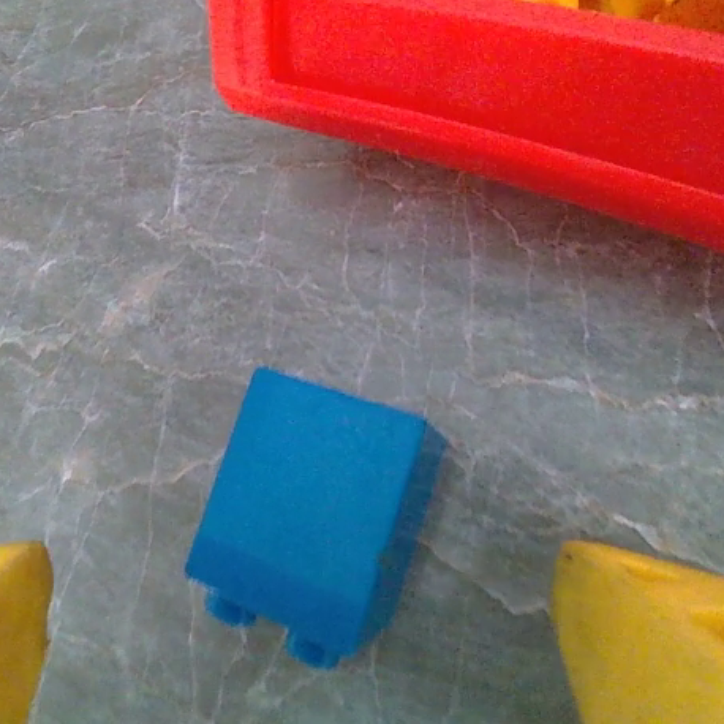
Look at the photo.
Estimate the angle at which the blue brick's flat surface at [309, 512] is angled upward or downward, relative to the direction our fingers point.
up by 41 deg
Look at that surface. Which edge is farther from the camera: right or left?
left
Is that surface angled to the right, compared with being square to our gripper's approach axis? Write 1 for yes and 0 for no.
0
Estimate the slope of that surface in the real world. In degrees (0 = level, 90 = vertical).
1 deg
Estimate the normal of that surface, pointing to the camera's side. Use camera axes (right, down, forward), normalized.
(-0.24, -0.21, -0.95)
